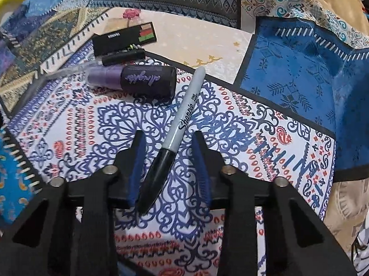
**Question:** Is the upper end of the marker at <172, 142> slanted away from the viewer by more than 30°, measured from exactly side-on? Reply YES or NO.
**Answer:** NO

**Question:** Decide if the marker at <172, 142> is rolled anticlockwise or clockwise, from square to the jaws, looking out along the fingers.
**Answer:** clockwise

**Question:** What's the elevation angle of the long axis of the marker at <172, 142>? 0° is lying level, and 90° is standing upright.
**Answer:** 0°

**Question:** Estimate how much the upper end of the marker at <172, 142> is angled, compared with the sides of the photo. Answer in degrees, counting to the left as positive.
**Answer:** -24

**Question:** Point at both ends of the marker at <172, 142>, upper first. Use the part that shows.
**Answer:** <203, 67> and <137, 215>

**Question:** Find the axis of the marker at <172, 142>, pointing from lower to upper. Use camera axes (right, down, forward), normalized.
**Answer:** (0.36, -0.88, 0.31)

